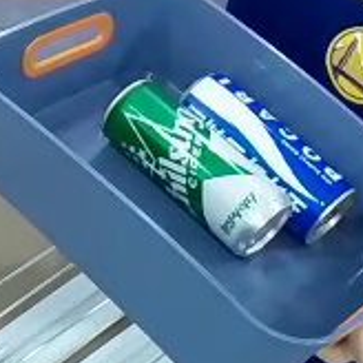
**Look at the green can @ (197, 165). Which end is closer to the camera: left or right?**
Right

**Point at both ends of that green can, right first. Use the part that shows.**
(272, 239) and (120, 93)

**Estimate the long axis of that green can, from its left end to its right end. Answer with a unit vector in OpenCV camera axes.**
x=0.67, y=0.67, z=-0.32

